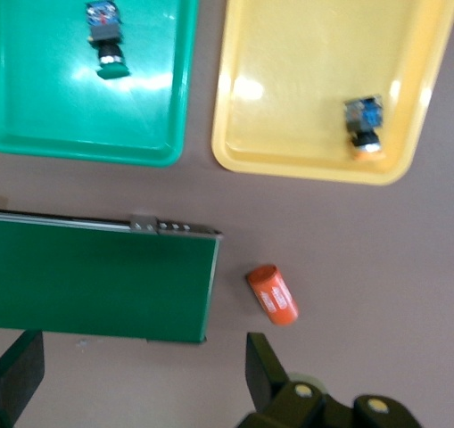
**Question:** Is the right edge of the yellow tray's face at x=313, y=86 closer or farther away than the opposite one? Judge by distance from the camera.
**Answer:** farther away

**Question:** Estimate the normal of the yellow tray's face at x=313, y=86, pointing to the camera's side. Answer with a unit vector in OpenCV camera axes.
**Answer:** [0.18, 0.28, -0.94]

